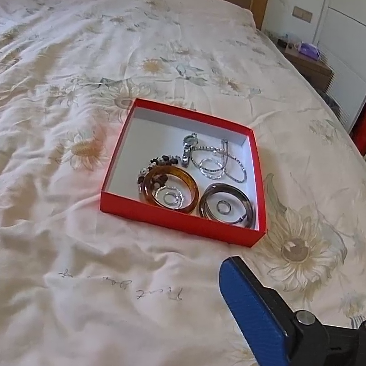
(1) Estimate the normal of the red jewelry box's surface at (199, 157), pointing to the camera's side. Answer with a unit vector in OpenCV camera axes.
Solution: [0.26, -0.64, -0.72]
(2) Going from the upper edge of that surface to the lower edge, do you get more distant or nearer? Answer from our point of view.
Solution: nearer
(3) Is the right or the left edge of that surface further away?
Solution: right
